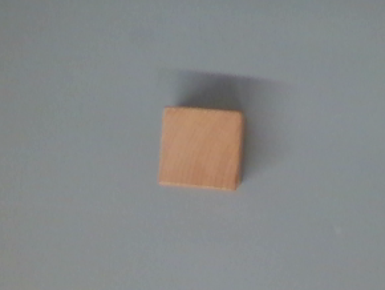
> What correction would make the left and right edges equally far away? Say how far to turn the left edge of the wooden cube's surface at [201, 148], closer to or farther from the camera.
Turn it 7 degrees closer to the camera.
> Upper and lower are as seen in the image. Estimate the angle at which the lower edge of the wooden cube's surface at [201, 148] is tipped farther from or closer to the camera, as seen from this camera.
1 degree farther.
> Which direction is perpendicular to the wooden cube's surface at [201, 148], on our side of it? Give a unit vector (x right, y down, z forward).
x=-0.14, y=0.02, z=-0.99
